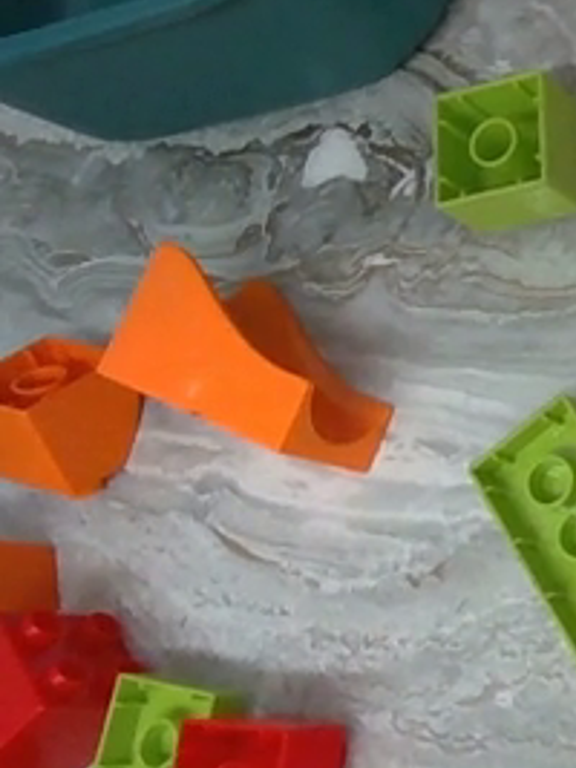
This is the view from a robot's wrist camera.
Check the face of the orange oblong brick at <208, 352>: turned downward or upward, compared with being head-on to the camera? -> upward
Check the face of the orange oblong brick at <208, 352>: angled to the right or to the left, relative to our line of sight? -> to the left
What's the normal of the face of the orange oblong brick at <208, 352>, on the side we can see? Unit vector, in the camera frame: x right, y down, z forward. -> (-0.67, -0.21, -0.71)
